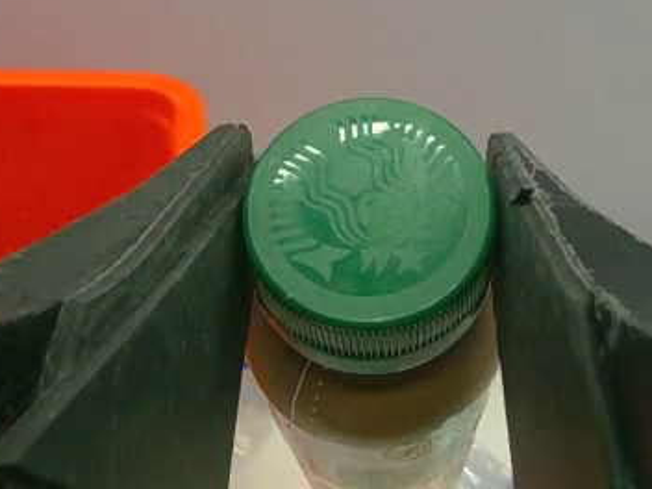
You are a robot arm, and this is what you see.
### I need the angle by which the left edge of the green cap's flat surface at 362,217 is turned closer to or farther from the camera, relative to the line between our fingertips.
farther from the camera by 3 degrees

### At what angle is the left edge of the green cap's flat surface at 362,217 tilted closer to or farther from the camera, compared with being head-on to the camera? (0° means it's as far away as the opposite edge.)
farther from the camera by 5 degrees

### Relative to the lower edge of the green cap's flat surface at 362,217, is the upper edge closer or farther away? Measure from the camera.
farther away

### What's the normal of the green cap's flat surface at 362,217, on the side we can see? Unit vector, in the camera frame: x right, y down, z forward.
x=-0.12, y=-0.43, z=-0.89

